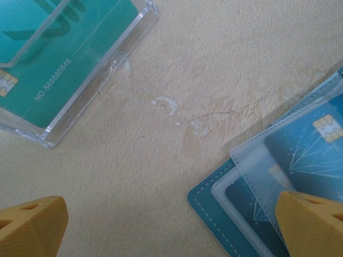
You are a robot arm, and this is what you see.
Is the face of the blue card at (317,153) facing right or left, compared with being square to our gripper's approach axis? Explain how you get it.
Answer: Normal (right, down, forward): x=-0.19, y=-0.20, z=-0.96
Fingers: x=-0.01, y=-0.45, z=0.89
Result: Left
